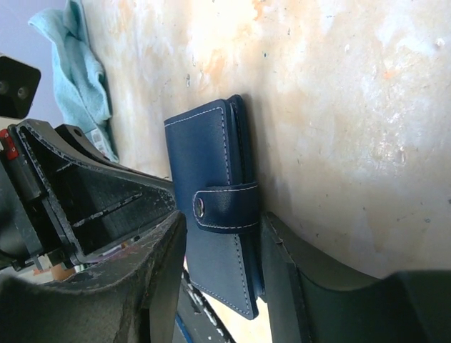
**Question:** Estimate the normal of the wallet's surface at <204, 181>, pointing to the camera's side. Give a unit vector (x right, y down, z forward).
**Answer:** [-0.78, 0.15, -0.61]

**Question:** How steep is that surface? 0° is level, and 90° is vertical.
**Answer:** 9°

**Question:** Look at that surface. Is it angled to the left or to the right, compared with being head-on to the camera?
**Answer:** To the left

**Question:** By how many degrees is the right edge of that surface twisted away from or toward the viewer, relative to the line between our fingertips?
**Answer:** Toward the viewer by 51°

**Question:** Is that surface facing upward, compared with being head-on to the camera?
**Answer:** No

